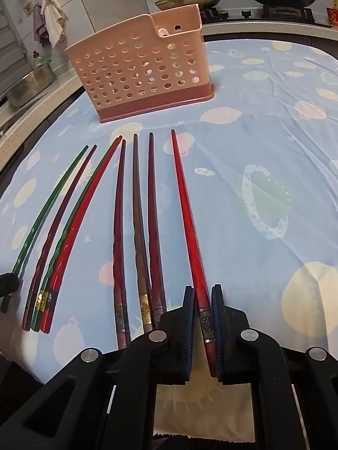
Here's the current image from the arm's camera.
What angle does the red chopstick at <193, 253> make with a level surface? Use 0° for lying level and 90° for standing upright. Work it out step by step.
Ends: lower <217, 376>; upper <172, 129>
Axis, upper to lower (right, down, forward): x=0.09, y=0.78, z=-0.62
Up: x=-0.31, y=-0.53, z=-0.79
Result: 3 degrees
